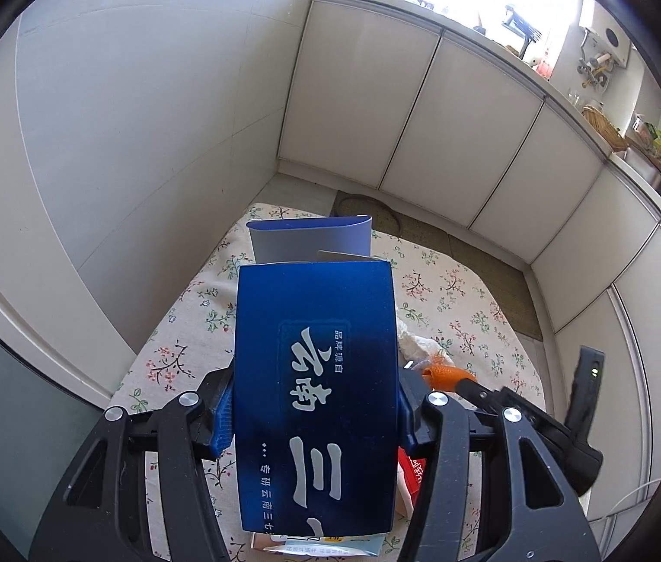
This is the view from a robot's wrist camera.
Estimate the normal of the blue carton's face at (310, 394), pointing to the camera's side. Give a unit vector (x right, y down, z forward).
(-0.01, -0.32, -0.95)

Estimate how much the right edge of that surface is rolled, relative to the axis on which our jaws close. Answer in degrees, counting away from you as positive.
-5

